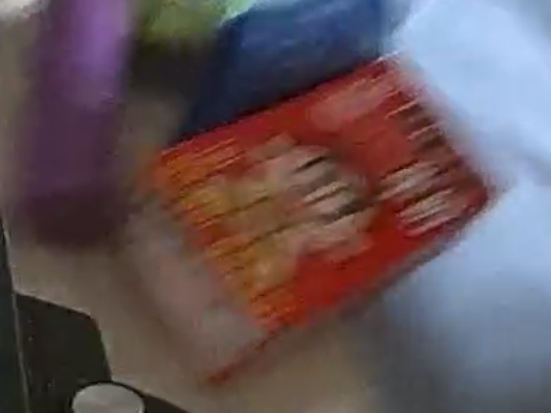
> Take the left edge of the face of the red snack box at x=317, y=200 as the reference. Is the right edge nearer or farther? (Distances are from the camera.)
farther
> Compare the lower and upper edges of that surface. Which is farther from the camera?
the upper edge
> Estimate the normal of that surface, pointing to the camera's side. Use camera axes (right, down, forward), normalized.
(0.32, -0.49, -0.81)
